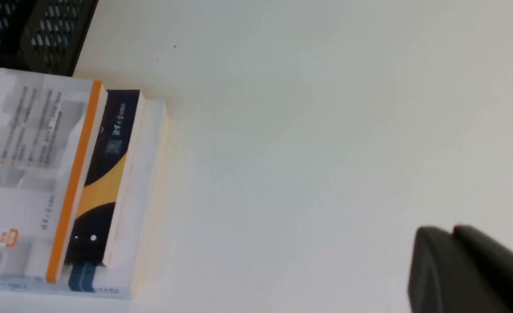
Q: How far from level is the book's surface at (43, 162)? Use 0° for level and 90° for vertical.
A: 4 degrees
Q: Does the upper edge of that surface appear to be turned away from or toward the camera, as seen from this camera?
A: away
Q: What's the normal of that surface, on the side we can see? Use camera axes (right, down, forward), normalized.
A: x=0.00, y=-0.41, z=-0.91
